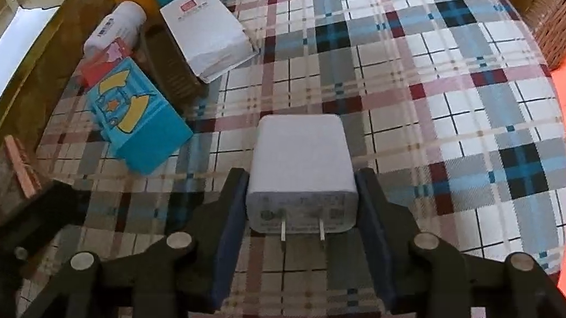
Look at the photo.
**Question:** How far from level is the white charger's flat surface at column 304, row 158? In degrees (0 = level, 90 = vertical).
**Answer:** 21°

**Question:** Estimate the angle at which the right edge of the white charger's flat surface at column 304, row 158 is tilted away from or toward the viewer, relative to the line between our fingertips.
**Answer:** 2° toward the viewer

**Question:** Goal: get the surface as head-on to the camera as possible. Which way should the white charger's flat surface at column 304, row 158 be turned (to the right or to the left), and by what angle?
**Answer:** turn it 2° to the right

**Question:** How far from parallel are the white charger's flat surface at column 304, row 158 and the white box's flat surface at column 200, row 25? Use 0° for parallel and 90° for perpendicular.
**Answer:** 21°

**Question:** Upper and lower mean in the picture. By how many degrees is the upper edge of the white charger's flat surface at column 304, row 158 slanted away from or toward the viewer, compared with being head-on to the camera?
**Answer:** 45° away from the viewer

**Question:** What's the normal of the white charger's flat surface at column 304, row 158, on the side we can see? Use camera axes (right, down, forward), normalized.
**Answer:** [-0.06, -0.71, -0.70]

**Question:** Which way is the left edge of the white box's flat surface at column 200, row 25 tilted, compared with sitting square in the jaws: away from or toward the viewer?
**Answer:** away from the viewer

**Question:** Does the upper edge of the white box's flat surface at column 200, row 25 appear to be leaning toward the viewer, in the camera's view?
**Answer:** no

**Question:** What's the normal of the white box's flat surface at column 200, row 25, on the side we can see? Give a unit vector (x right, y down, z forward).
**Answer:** [-0.22, -0.43, -0.87]

